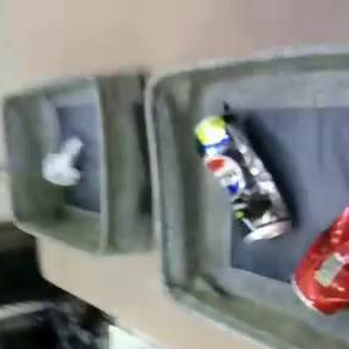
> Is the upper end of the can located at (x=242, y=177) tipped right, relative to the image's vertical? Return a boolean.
false
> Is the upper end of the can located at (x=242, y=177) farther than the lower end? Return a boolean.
true
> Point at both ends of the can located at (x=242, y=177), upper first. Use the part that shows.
(x=204, y=118) and (x=276, y=237)
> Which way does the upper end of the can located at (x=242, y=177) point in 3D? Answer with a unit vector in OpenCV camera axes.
x=-0.49, y=-0.82, z=0.30
